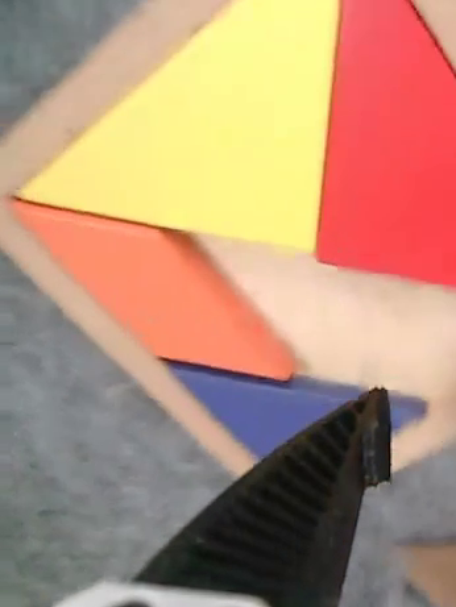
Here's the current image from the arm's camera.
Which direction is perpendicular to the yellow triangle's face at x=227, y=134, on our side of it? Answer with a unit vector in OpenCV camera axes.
[-0.35, 0.42, -0.84]
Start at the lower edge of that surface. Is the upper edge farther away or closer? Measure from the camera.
Closer.
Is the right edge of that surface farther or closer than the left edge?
Closer.
